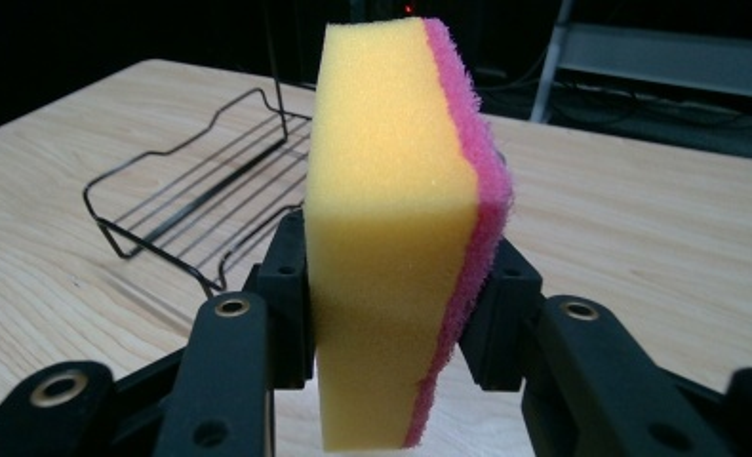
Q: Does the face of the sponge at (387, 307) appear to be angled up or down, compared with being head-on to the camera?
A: Down.
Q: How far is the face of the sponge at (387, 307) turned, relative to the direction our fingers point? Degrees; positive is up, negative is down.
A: -21
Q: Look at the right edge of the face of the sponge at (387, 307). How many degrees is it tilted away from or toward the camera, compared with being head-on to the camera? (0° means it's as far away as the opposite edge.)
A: Away from the camera by 4 degrees.
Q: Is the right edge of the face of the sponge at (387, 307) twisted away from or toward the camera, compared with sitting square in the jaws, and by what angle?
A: Toward the camera by 2 degrees.
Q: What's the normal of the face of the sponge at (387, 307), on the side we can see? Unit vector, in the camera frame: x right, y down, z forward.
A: [0.03, 0.62, -0.78]
